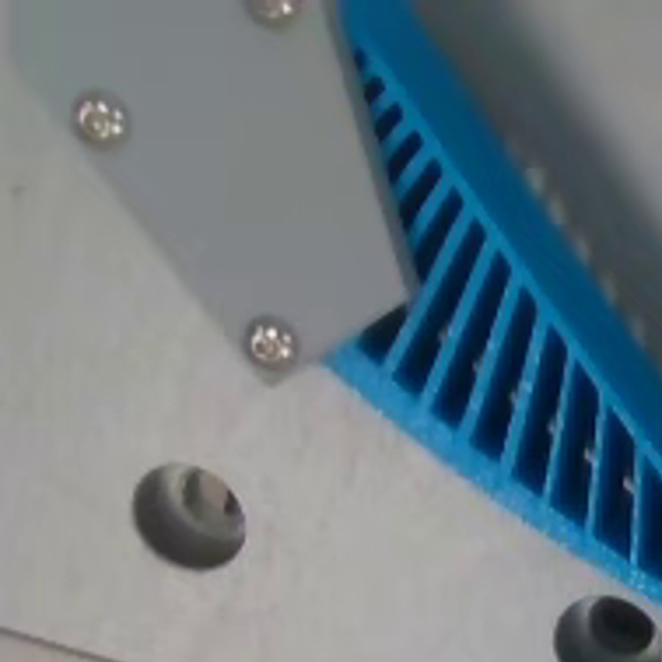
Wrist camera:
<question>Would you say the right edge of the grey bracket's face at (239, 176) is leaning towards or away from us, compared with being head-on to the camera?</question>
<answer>towards</answer>
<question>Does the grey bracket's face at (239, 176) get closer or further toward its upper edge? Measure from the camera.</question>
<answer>closer</answer>
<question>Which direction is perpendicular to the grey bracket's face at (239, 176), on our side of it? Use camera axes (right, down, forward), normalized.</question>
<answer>(-0.29, 0.24, -0.93)</answer>
